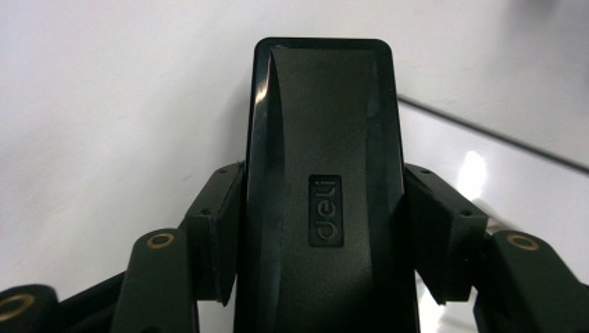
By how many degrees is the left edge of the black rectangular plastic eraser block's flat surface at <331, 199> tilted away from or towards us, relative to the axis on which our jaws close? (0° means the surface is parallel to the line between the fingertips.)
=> 1° towards us
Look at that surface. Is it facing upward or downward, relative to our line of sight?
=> upward
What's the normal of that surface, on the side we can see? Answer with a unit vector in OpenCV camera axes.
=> x=0.02, y=-0.30, z=-0.95
